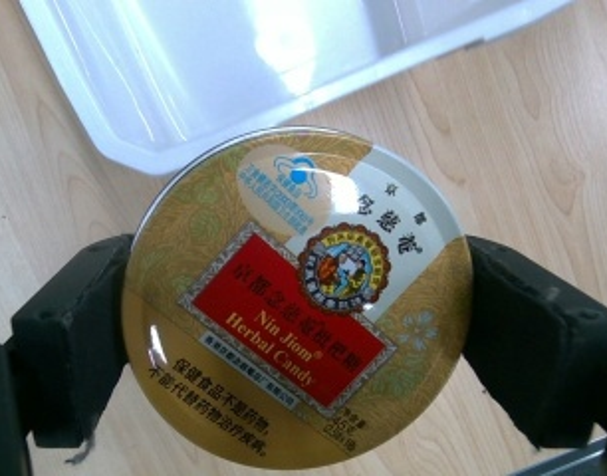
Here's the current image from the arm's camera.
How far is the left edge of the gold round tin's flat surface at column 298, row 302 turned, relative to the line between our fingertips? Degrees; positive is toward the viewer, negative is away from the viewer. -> 3
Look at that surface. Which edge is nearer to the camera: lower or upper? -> The upper edge.
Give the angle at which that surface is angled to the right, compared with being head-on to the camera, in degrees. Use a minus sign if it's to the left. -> 9
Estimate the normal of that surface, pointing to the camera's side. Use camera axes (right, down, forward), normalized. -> (0.17, 0.16, -0.97)
